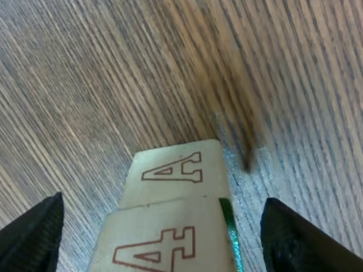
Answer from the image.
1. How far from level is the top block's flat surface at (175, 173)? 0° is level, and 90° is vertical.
89 deg
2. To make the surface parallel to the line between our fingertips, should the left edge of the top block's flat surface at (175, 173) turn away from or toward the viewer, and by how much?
Turn it 14 deg toward the viewer
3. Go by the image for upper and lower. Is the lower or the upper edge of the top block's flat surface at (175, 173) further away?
The upper edge
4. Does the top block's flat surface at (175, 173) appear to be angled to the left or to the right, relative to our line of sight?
To the left
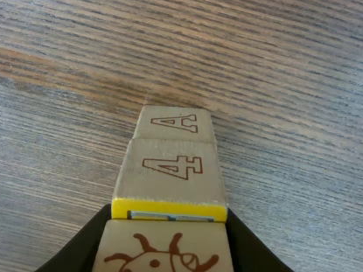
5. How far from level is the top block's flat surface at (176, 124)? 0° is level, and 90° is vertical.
90 deg
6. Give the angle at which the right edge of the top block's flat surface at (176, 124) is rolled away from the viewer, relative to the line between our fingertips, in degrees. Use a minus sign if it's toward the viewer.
3
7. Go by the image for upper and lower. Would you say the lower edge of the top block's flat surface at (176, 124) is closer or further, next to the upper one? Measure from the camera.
Closer
